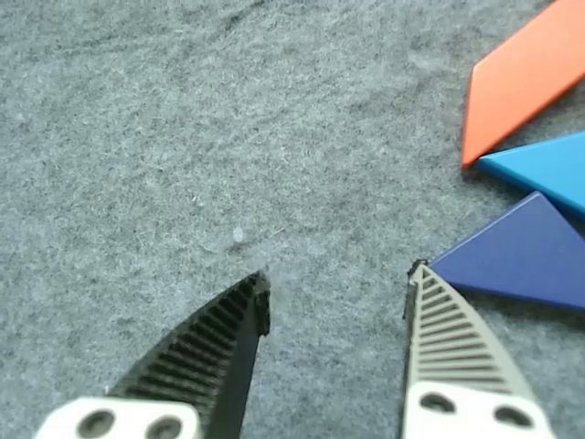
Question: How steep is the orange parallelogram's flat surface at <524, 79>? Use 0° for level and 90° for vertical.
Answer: 3°

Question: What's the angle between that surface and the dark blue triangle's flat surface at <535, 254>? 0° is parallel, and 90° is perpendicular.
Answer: 6°

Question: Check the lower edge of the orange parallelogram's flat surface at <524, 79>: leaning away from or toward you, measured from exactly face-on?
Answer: toward me

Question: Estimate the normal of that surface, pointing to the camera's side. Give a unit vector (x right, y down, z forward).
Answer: (-0.30, -0.16, -0.94)

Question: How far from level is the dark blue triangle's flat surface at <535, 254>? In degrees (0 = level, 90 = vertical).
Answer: 2°

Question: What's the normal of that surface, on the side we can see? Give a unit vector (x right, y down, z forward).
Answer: (-0.21, -0.16, -0.96)

